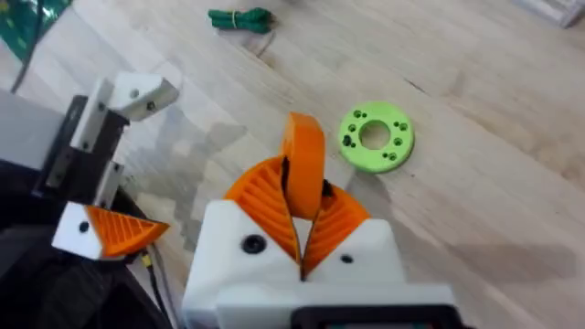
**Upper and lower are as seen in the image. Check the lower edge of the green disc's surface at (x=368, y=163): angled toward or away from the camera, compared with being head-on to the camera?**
Toward.

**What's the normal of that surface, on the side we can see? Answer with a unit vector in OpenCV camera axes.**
(-0.30, -0.19, -0.93)

